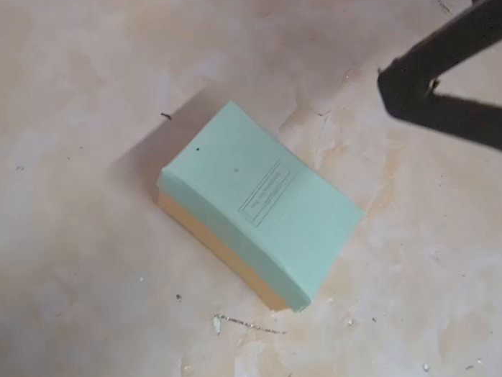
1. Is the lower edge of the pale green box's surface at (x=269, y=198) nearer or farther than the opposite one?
nearer
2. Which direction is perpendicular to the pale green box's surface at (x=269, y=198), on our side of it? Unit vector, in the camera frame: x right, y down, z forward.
(0.33, -0.41, -0.85)
